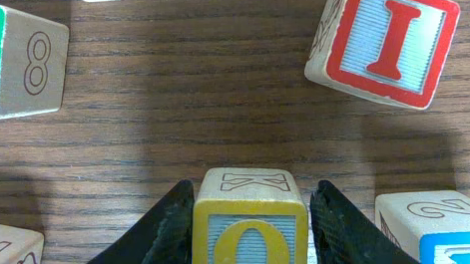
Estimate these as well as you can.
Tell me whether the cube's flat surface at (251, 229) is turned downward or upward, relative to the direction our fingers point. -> Up.
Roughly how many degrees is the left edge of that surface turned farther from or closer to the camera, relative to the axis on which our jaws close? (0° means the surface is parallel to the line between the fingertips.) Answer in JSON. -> {"direction": "closer", "degrees": 1}
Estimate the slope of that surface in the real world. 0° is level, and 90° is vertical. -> 2 deg.
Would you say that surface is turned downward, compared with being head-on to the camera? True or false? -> True.
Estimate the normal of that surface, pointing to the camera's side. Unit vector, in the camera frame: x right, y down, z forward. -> [-0.03, 0.12, -0.99]
